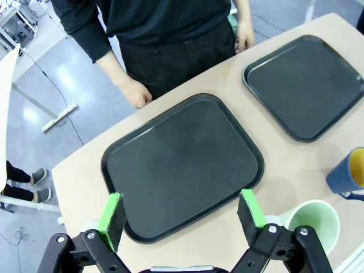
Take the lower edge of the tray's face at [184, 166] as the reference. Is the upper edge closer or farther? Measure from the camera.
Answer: farther
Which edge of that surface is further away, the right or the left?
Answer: the left edge
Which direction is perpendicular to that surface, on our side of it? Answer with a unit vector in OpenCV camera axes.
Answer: x=-0.22, y=-0.38, z=-0.90
